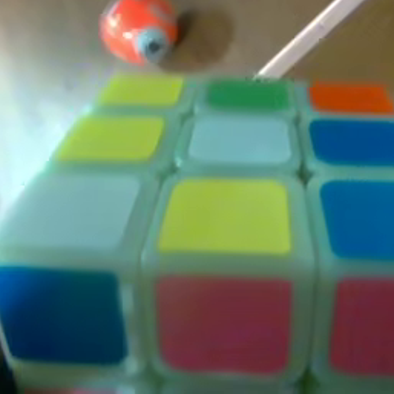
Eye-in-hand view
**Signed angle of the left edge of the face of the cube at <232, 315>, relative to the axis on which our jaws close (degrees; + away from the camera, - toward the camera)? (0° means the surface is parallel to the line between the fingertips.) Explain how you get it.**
Normal (right, down, forward): (-0.09, 0.52, -0.85)
Line between the fingertips: (1.00, 0.01, -0.04)
Result: 3

